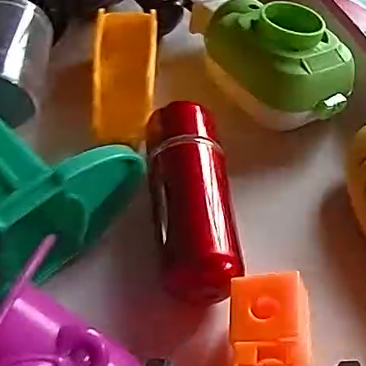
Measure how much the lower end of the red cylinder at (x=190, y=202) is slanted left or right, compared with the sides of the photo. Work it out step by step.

Ends: lower (x=205, y=304); upper (x=177, y=101)
Result: Right by 8 degrees

